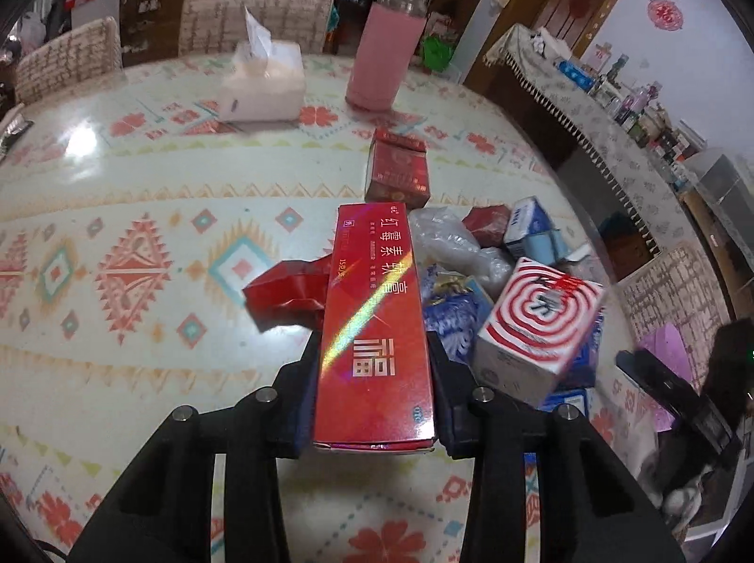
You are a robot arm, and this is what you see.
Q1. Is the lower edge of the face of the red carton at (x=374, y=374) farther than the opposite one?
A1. No

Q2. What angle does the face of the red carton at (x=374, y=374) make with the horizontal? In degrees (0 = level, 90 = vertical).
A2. 24°

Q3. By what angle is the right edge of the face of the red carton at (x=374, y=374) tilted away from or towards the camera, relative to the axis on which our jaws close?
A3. Towards by 4°

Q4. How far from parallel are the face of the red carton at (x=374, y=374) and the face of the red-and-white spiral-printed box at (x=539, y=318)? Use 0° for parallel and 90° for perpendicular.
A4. 13°

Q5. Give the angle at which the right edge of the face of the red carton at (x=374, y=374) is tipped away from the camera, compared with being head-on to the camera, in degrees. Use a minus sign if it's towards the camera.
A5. -4

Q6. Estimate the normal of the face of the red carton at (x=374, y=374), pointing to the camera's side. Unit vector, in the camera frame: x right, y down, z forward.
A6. (-0.06, -0.67, -0.74)

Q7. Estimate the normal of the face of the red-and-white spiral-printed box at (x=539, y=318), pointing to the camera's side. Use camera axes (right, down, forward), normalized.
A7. (-0.25, -0.72, -0.65)

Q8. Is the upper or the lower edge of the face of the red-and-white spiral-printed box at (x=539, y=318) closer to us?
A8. Lower

